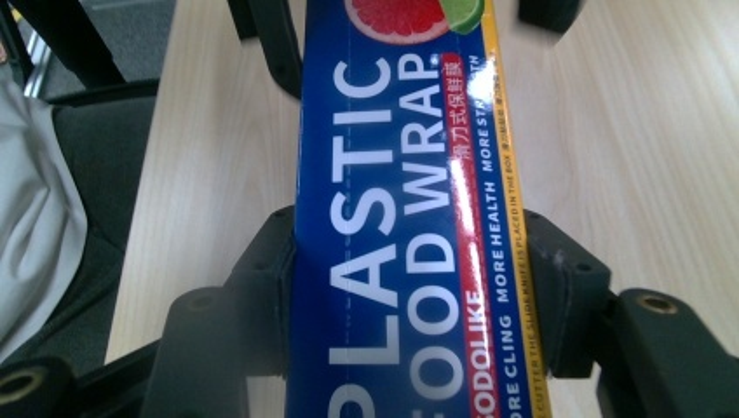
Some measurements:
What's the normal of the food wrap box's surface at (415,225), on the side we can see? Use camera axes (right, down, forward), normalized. [-0.06, -0.28, -0.96]
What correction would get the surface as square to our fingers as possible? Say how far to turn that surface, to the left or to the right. turn it 5° right
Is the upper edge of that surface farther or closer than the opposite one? farther
